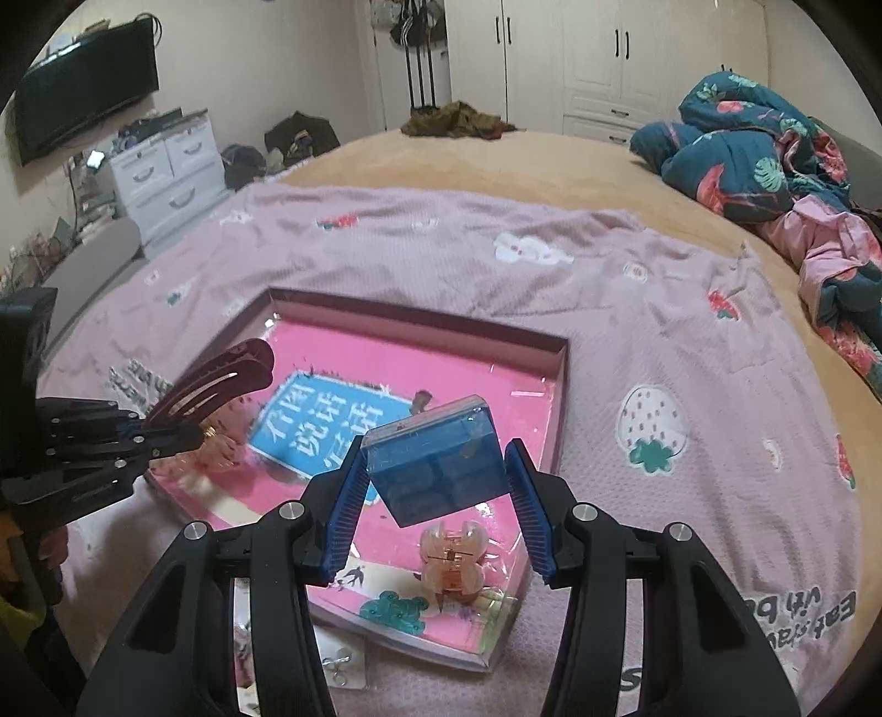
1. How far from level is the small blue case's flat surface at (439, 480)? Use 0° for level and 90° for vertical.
57 deg
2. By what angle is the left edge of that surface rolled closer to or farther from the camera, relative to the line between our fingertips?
7 deg closer
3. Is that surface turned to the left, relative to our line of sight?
nope
